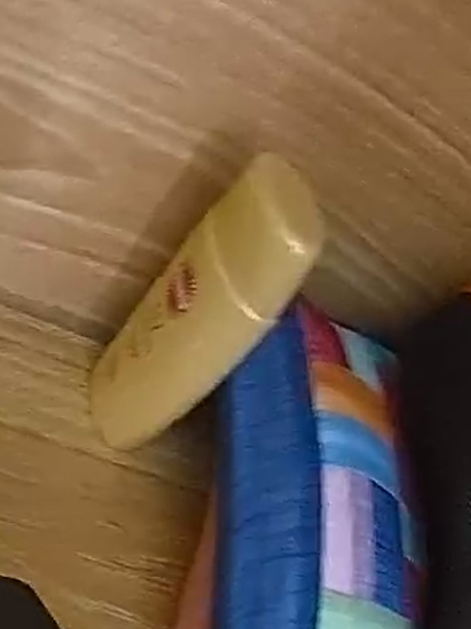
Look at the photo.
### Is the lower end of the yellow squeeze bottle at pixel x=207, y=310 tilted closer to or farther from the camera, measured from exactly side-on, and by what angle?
35° farther

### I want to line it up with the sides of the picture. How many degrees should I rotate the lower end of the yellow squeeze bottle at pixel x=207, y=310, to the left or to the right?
Turn it 39° right

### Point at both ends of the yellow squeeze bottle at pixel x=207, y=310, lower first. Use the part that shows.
x=97, y=434 and x=305, y=178

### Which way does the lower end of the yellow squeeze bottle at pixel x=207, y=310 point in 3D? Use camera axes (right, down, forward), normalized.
x=-0.58, y=0.62, z=0.53

